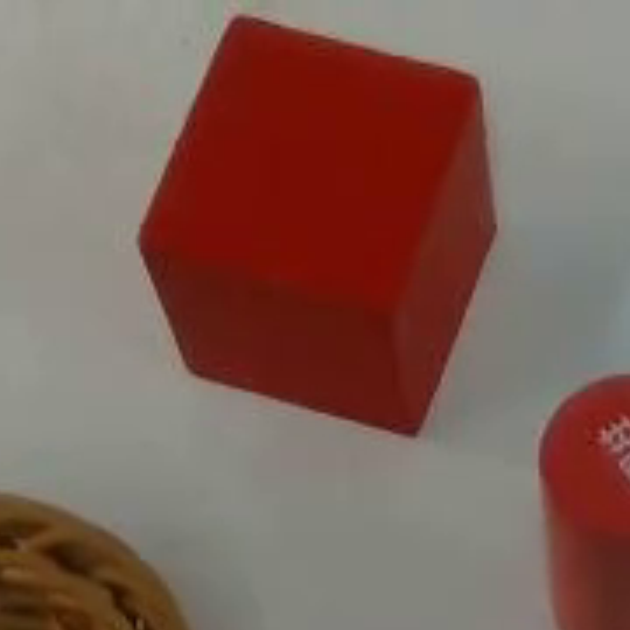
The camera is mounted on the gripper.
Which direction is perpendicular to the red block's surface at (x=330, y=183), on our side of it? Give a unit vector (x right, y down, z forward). [-0.14, -0.50, -0.85]
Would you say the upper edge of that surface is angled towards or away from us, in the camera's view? away
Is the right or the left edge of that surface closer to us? right
